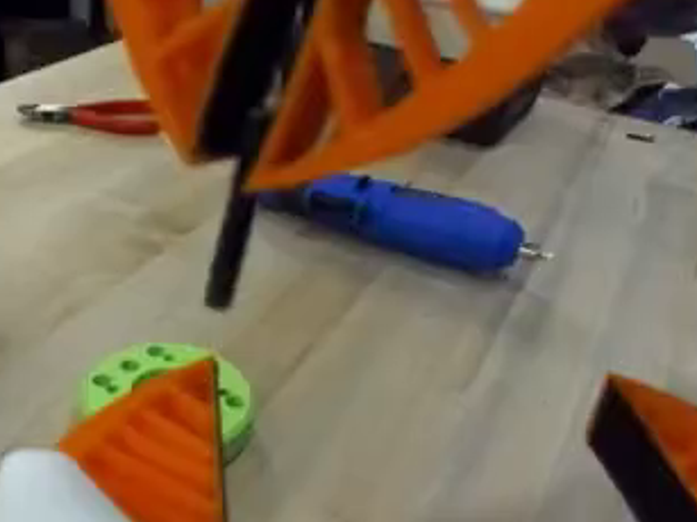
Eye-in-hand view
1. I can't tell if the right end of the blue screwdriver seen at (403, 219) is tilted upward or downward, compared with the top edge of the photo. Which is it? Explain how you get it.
Ends: right (551, 255); left (263, 185)
Result: down
